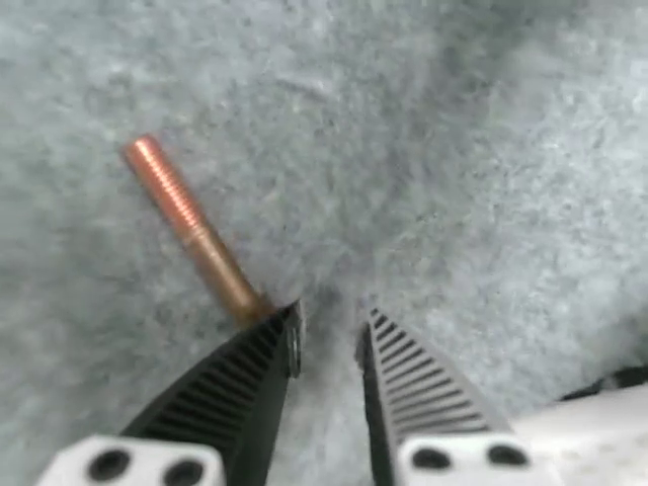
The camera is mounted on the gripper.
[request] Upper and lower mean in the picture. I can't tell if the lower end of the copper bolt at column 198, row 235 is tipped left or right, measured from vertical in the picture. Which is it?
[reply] Right.
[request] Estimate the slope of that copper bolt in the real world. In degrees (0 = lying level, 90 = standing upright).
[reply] 0 degrees.
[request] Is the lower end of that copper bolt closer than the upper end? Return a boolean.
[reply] False
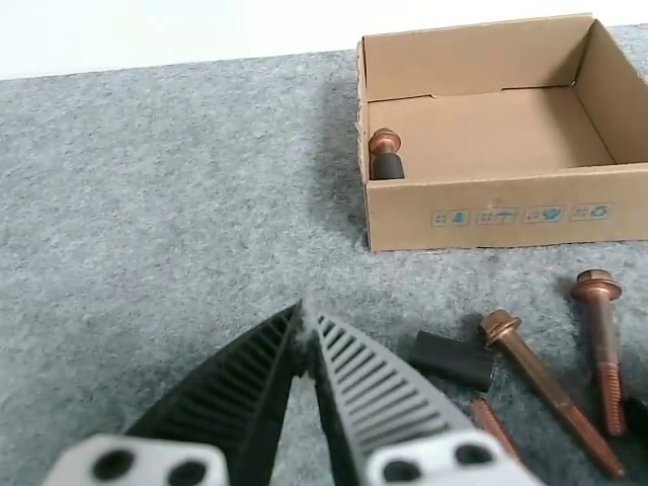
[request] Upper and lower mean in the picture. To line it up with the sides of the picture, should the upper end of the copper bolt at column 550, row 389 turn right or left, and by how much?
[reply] Turn it right by 39 degrees.
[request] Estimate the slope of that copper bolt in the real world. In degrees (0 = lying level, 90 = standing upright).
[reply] 5 degrees.
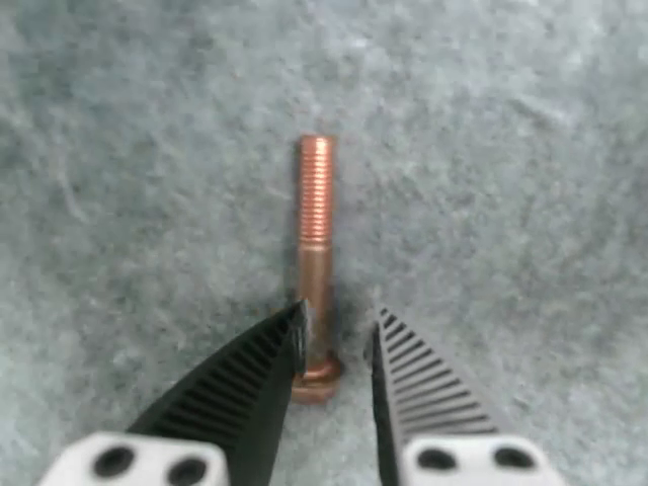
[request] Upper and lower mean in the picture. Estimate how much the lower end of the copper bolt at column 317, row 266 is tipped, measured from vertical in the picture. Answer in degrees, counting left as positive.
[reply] -2
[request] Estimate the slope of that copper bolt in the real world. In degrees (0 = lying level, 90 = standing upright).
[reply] 5 degrees.
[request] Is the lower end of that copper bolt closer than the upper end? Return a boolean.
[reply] False
